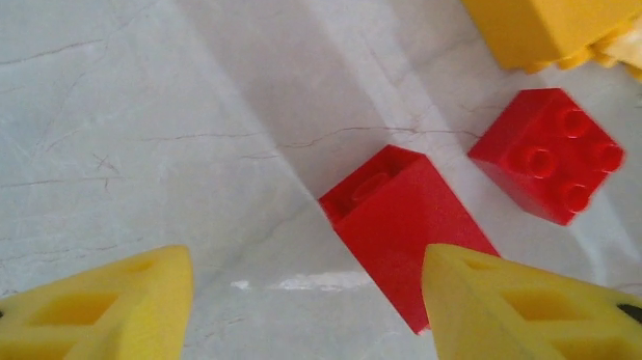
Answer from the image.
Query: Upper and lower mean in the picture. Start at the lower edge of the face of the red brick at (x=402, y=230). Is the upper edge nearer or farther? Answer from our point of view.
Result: Nearer
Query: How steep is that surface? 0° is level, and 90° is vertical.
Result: 2°
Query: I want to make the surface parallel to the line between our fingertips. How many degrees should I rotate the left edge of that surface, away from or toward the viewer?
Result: Turn it 4° away from the viewer
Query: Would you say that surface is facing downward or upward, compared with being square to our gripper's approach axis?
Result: Upward
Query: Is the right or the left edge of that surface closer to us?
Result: The left edge
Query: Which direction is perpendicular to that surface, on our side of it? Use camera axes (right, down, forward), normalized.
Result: [0.10, 0.17, -0.98]
